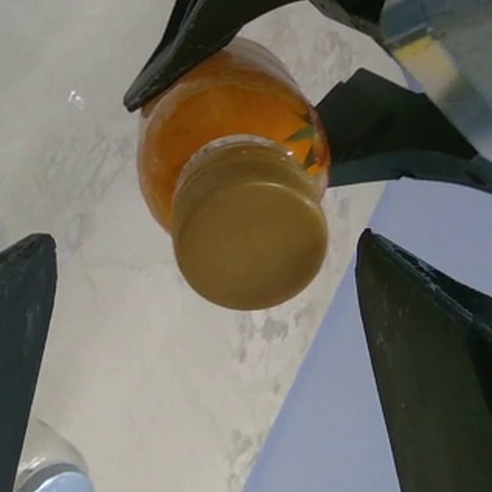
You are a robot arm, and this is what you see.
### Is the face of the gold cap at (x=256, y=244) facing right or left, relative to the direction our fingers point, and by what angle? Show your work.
Normal (right, down, forward): [0.11, 0.49, -0.87]
Fingers: [-0.03, -0.84, 0.54]
Result: Right by 4 degrees

